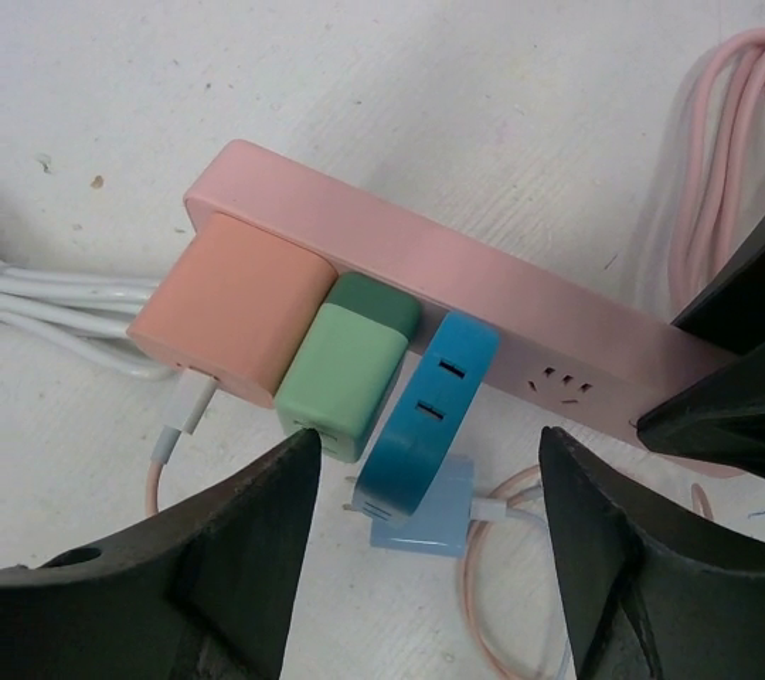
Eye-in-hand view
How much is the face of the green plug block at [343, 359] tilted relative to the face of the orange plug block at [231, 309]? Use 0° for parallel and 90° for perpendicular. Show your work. Normal (right, down, forward): (0.05, -0.34, -0.94)
Other normal: (0.05, -0.29, -0.96)
Result: 3 degrees
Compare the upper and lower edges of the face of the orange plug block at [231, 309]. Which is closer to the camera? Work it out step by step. Normal (right, down, forward): (0.05, -0.29, -0.96)
Result: the lower edge
